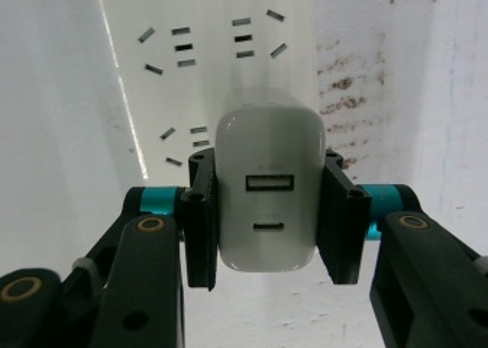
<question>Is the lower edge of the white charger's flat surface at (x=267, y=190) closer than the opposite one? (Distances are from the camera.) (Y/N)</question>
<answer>N</answer>
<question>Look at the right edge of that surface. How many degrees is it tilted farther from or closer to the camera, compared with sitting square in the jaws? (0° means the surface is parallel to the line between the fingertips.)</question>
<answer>1 deg closer</answer>
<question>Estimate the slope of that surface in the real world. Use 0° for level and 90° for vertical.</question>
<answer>5 deg</answer>
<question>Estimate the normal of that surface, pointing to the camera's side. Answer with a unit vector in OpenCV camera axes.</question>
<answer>x=0.03, y=0.28, z=-0.96</answer>
